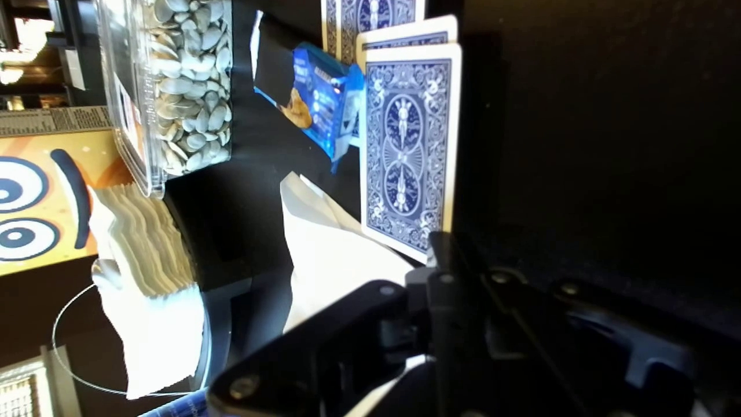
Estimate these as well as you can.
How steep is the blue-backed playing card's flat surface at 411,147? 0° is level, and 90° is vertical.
0 degrees
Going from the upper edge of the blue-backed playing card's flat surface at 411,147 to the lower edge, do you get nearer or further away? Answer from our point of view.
Further away
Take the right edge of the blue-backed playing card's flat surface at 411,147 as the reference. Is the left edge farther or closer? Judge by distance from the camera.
Farther
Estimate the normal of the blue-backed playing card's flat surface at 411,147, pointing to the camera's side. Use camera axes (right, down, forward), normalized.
x=-0.77, y=0.20, z=-0.61
